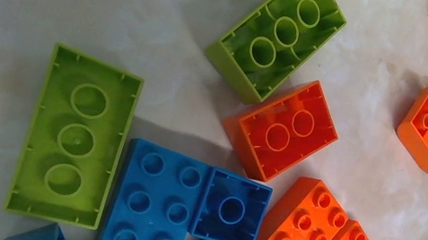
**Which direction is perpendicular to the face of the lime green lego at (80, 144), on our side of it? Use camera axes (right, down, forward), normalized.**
(0.34, -0.04, -0.94)

